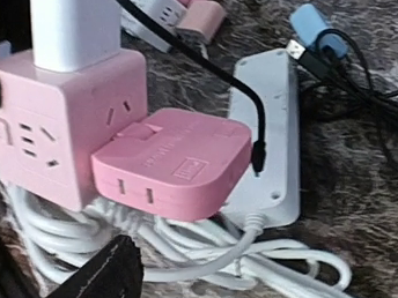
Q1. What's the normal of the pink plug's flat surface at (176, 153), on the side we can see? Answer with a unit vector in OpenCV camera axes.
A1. x=0.02, y=-0.84, z=-0.54

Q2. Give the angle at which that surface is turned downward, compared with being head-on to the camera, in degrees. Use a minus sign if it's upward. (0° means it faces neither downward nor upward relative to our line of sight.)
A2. -57

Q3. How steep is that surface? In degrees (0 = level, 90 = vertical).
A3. 43°

